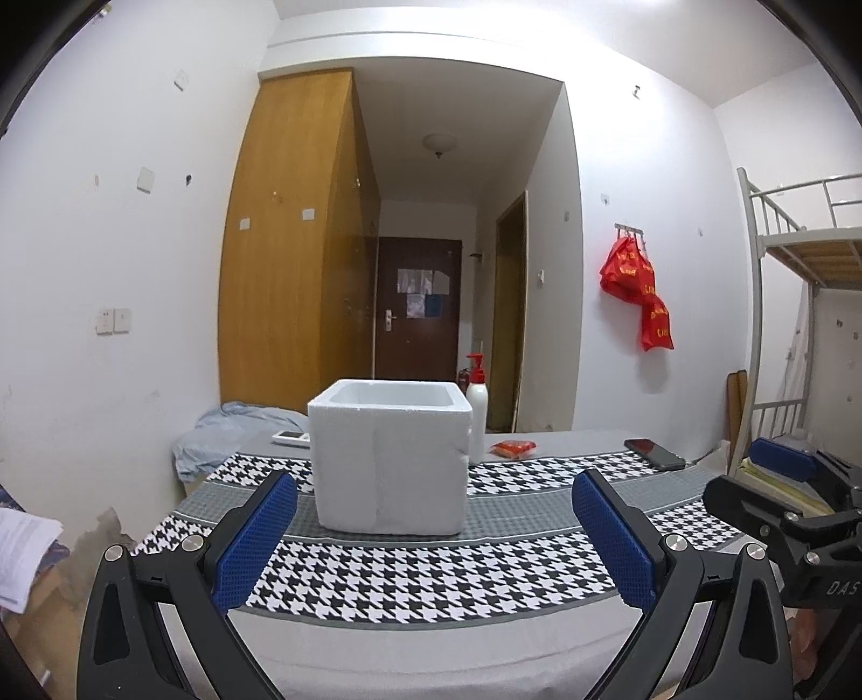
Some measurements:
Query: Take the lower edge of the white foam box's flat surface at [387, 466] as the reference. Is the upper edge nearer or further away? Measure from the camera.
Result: Nearer.
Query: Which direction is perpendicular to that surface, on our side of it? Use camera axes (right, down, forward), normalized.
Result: [0.06, 0.08, -0.99]
